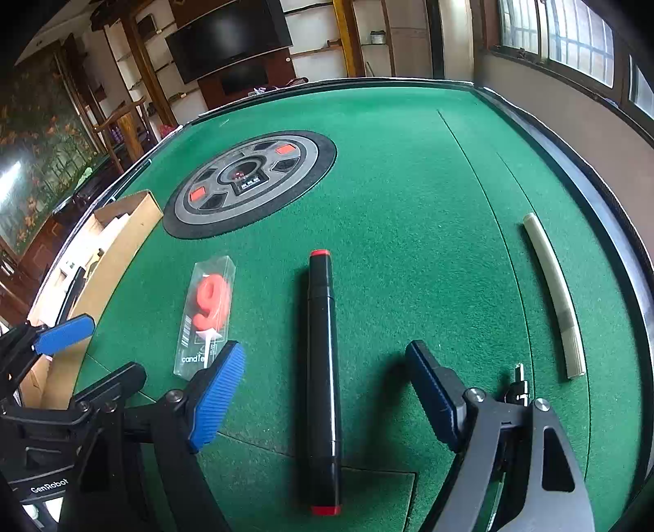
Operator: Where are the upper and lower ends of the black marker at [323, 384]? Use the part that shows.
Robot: [321, 249] and [326, 515]
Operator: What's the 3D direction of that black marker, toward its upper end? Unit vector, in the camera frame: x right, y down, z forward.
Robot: (-0.02, -0.77, 0.64)
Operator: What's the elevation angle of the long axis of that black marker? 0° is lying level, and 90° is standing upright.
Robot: 1°
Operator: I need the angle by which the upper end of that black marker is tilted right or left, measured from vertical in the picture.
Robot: left by 1°
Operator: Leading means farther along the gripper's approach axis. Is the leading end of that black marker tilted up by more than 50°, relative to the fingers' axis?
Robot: no
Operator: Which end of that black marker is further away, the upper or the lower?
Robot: upper
